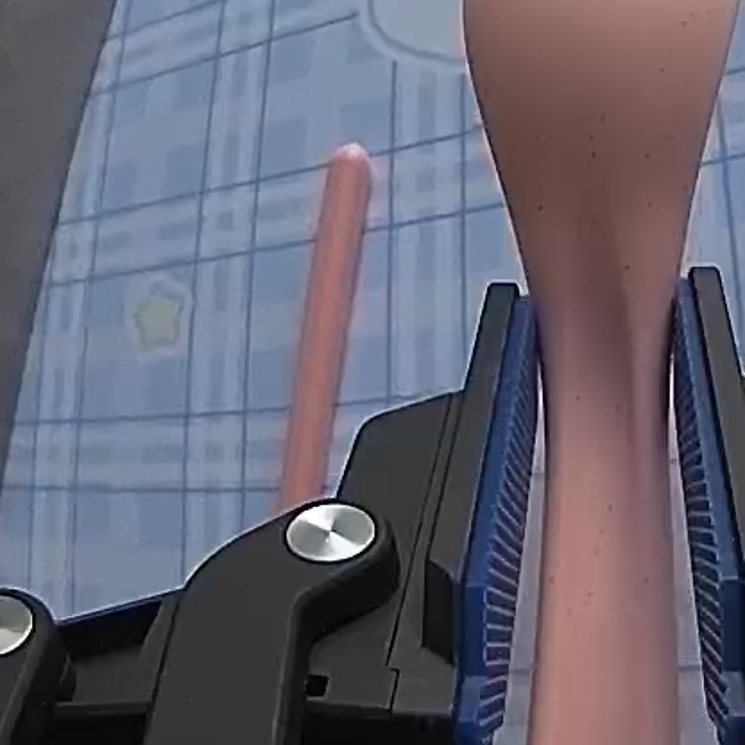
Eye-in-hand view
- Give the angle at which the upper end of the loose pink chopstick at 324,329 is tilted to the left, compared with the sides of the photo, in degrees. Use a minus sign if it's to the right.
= -8
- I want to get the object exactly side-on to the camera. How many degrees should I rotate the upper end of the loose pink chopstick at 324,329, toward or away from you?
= turn it toward me by 4°
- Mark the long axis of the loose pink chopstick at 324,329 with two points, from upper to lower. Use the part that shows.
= 354,143 and 299,515
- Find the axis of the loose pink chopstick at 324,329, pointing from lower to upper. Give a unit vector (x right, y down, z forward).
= (0.14, -0.99, 0.03)
